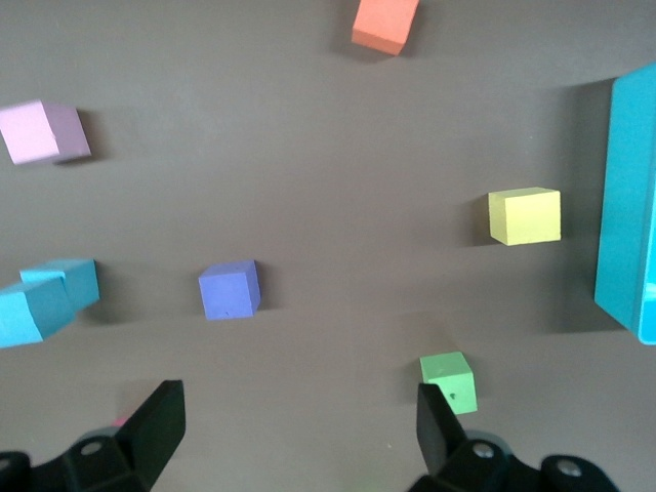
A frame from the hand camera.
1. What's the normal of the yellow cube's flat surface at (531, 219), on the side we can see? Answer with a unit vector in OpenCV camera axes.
(-0.07, 0.22, -0.97)
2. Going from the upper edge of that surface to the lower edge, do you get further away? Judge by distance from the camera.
yes
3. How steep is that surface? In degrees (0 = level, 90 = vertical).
1°
